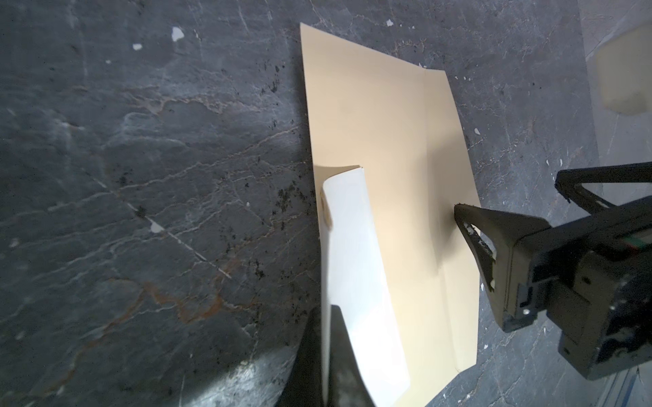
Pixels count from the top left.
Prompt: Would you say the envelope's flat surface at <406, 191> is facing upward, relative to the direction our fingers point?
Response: Yes.

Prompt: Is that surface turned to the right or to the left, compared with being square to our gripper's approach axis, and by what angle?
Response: Right by 33°.

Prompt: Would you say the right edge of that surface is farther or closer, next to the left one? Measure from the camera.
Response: Farther.

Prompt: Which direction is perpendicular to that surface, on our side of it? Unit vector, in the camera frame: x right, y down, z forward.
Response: [0.49, -0.04, -0.87]

